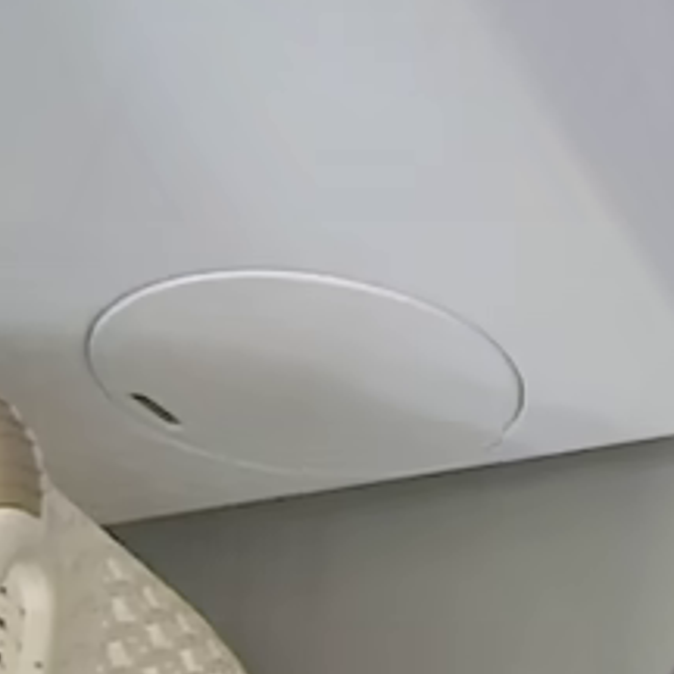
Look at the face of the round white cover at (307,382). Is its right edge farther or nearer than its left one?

nearer

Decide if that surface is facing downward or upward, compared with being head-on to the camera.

down

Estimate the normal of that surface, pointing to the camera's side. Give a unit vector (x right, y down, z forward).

x=-0.13, y=0.84, z=-0.52

